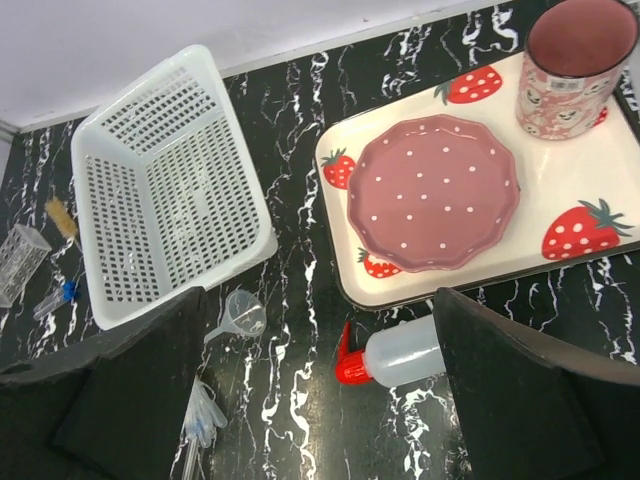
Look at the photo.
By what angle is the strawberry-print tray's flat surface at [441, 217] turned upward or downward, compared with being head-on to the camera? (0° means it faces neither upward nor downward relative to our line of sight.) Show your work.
Normal (right, down, forward): x=-0.32, y=-0.30, z=-0.90
Result: 21 degrees up

